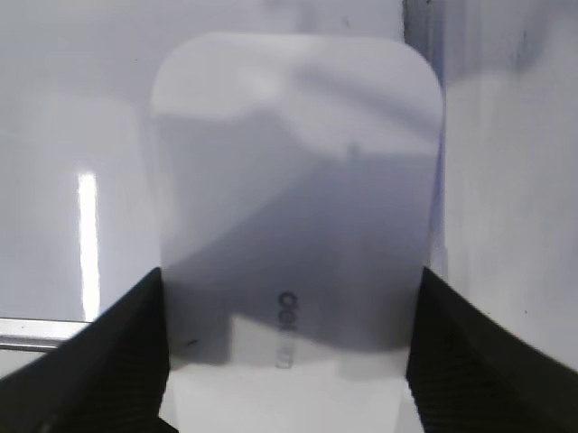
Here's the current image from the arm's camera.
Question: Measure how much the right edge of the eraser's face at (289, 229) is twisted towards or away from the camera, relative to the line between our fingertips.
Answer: towards by 2 degrees

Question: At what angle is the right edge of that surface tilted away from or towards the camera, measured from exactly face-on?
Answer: towards by 1 degree

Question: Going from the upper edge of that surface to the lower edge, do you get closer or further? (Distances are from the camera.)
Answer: further

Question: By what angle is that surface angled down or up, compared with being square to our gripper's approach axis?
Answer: up by 7 degrees

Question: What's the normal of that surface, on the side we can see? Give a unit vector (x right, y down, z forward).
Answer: (-0.01, 0.34, -0.94)

